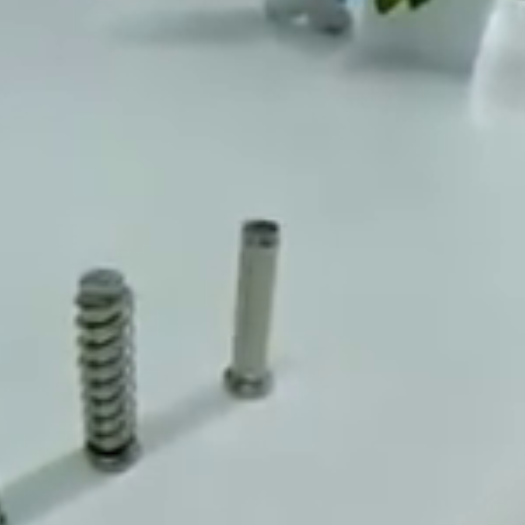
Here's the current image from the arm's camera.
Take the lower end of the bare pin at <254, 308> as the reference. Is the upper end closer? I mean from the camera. yes
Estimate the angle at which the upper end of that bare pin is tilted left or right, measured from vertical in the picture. 5 degrees right
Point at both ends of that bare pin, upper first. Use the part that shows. <262, 218> and <248, 397>
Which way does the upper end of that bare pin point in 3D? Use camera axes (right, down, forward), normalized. (0.08, -0.87, -0.48)
